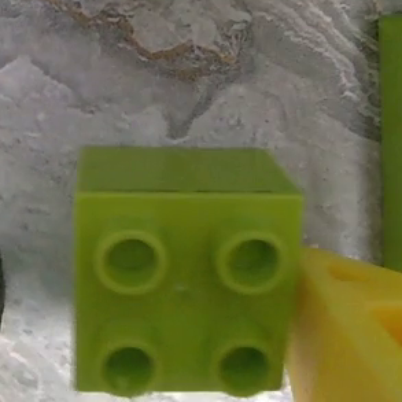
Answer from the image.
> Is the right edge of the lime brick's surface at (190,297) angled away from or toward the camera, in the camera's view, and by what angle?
7° away
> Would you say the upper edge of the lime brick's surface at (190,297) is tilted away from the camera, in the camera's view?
No
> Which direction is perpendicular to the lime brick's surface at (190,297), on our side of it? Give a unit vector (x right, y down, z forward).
(0.13, 0.37, -0.92)
